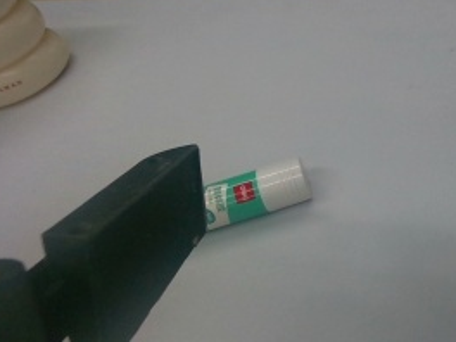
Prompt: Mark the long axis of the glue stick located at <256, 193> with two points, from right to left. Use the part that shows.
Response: <306, 177> and <202, 210>

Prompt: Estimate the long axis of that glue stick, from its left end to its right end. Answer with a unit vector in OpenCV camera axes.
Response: [0.93, -0.28, -0.22]

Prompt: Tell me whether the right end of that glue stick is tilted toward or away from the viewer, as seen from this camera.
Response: toward

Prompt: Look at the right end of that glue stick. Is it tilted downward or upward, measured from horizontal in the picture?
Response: up

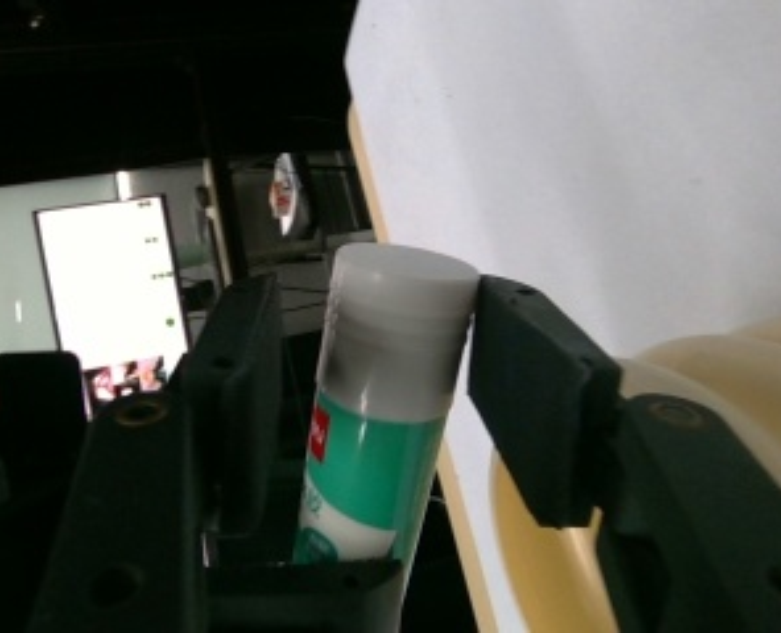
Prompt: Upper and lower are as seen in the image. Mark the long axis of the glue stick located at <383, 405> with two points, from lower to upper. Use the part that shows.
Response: <347, 573> and <417, 249>

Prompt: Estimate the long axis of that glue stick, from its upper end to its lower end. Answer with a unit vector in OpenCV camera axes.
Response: [-0.20, 0.97, 0.15]

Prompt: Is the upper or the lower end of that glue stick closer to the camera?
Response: upper

